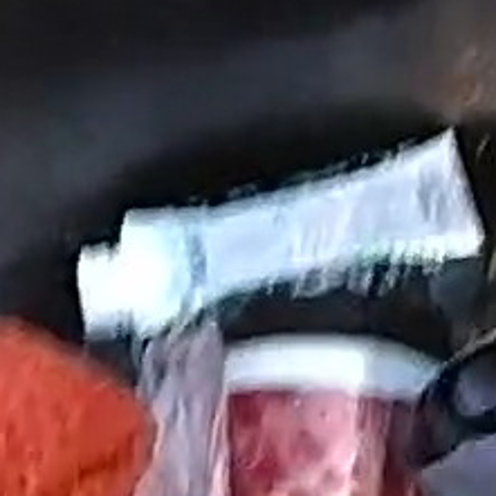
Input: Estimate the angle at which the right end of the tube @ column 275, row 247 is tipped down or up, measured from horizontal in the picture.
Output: up by 14 deg
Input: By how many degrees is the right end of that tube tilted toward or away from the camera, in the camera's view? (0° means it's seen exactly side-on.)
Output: toward by 2 deg
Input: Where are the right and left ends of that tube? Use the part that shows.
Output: column 474, row 194 and column 74, row 295
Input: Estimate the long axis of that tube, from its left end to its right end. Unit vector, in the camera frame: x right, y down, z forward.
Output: x=0.97, y=-0.24, z=-0.05
